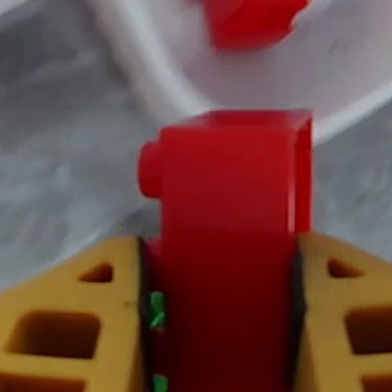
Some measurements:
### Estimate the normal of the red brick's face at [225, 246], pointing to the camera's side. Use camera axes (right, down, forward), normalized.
x=-0.17, y=0.16, z=-0.97

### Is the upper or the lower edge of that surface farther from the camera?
the lower edge

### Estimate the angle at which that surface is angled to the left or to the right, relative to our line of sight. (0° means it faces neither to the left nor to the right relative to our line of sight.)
8 deg to the left

